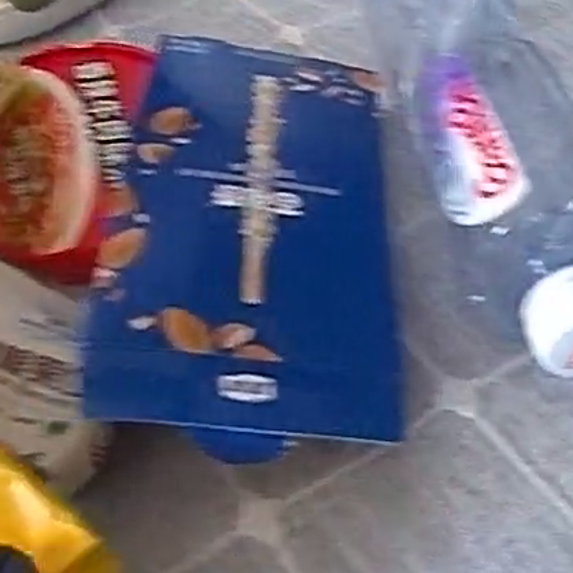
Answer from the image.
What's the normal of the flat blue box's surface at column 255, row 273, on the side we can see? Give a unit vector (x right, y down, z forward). x=0.15, y=-0.67, z=-0.73
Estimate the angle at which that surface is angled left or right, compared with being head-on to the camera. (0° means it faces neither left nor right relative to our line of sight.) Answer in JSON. {"direction": "right", "degrees": 9}
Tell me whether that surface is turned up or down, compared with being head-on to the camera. Up.
